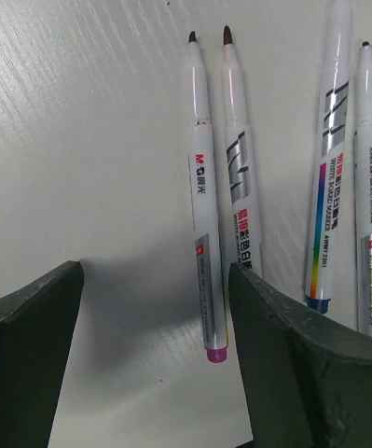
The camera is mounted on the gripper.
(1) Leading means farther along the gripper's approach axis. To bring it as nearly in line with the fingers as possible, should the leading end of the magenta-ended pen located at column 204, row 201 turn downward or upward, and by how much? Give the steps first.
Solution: Ends: upper column 189, row 32; lower column 217, row 362
Axis, lower to upper (right, down, forward): [-0.09, -0.98, -0.18]
Fingers: [-0.02, -0.76, 0.65]
Result: turn it 51° down
